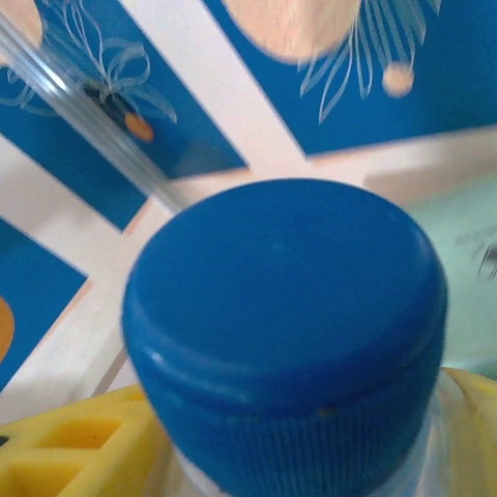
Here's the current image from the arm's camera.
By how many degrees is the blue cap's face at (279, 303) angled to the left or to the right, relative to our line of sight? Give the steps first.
Normal (right, down, forward): [-0.12, -0.72, -0.68]
Result: 5 degrees left
